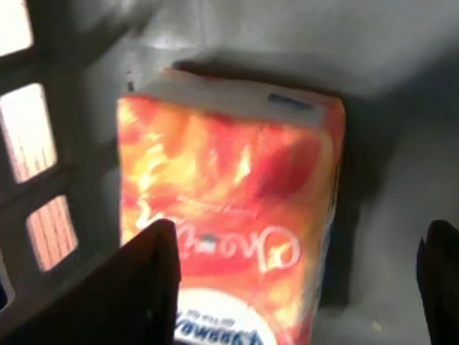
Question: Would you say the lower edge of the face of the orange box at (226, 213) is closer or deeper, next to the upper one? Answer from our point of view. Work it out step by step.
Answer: Normal (right, down, forward): [-0.32, 0.43, -0.84]
Result: deeper

